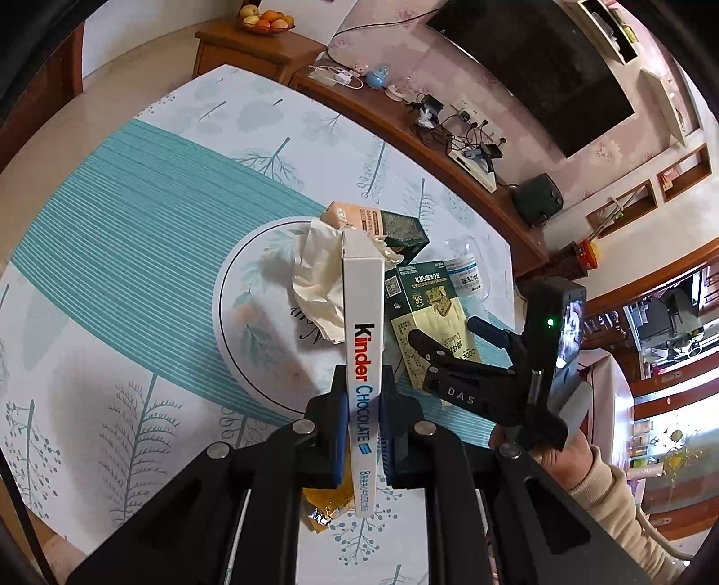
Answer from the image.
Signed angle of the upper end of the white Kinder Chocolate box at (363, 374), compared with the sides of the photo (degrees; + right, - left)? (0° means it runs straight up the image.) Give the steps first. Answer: Ends: upper (362, 229); lower (363, 517)
Result: 0
